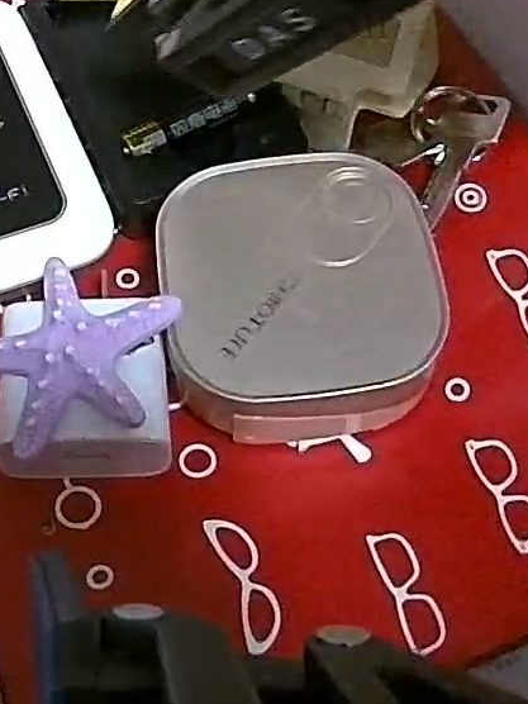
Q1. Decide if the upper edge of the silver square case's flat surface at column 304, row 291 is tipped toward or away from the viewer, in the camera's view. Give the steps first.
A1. Normal (right, down, forward): [0.07, -0.44, -0.90]
Result: Away from the viewer.

